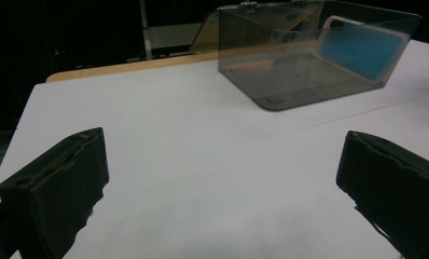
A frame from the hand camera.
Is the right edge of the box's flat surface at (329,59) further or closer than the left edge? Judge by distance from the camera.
further
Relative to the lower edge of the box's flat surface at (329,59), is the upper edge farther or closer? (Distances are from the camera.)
closer
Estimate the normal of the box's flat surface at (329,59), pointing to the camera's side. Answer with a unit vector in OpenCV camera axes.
[0.39, 0.56, -0.73]
